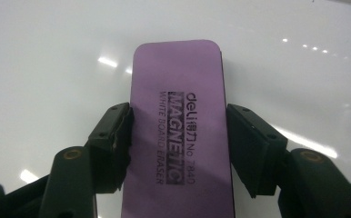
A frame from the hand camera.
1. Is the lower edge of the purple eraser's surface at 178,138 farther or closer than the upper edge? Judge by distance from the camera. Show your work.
Normal (right, down, forward): (-0.02, -0.30, -0.95)
Result: closer
